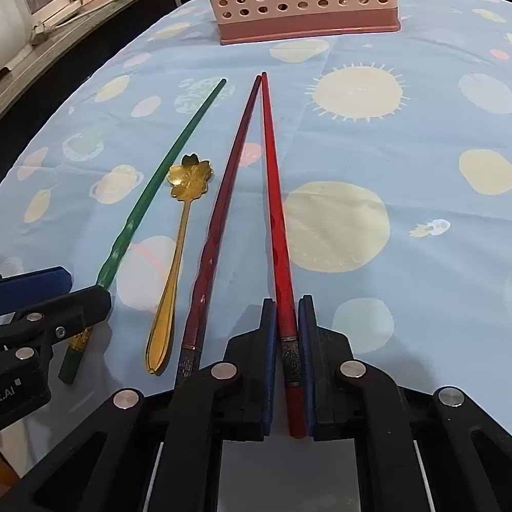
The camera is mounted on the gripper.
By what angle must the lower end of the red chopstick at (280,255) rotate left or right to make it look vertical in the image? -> Turn it left by 6 deg
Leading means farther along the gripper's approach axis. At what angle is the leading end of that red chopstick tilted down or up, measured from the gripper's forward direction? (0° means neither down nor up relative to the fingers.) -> Up by 40 deg
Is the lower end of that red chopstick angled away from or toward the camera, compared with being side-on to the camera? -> Toward
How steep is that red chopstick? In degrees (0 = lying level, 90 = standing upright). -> 2 deg
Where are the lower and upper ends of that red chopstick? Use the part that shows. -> (299,438) and (263,72)
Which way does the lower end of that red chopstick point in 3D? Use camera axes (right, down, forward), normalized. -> [0.04, 0.86, -0.51]
